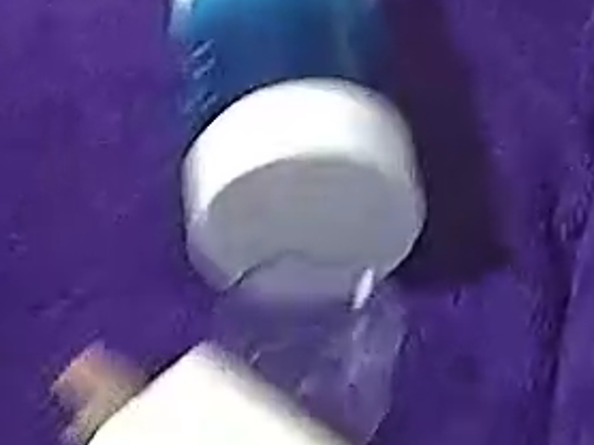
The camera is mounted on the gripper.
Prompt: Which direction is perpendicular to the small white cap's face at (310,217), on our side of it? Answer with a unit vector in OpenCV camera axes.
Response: x=0.08, y=0.68, z=-0.73

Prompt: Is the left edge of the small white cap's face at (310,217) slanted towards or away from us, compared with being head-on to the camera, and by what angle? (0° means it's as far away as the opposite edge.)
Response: Towards by 6 degrees

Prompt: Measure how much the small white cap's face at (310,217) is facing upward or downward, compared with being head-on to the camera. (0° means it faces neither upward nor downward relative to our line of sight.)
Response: Down by 43 degrees

